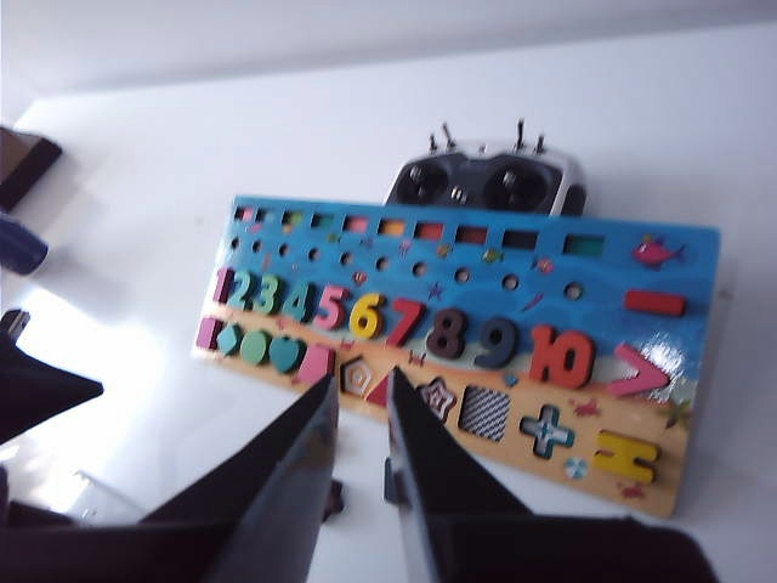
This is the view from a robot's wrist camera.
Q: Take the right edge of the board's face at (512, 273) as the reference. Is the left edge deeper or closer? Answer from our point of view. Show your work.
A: Normal (right, down, forward): x=-0.52, y=-0.20, z=-0.83
Result: deeper
